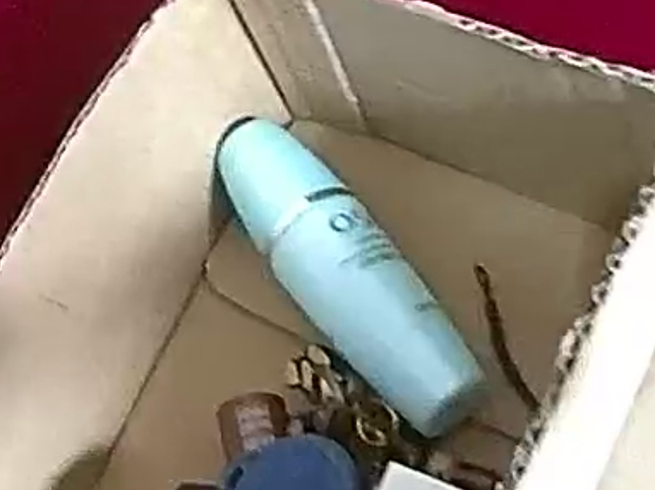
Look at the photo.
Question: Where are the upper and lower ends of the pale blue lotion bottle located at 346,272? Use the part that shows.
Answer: 237,122 and 461,419

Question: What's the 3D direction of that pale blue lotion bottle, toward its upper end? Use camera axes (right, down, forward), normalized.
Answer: [-0.53, -0.70, 0.48]

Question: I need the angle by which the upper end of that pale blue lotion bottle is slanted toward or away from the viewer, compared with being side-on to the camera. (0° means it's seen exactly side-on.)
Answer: away from the viewer by 28°

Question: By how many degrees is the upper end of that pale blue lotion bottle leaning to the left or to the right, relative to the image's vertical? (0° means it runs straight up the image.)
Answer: to the left by 37°

